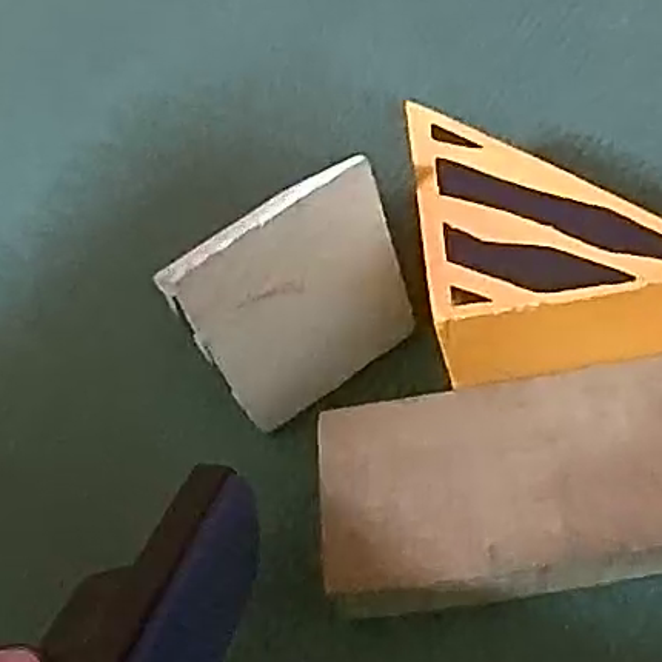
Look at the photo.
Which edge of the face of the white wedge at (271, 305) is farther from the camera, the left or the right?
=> Right
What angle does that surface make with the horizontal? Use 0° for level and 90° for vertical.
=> 89 degrees
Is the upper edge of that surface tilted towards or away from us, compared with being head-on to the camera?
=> Towards
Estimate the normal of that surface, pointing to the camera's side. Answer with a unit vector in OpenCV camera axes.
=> (0.50, 0.63, -0.60)
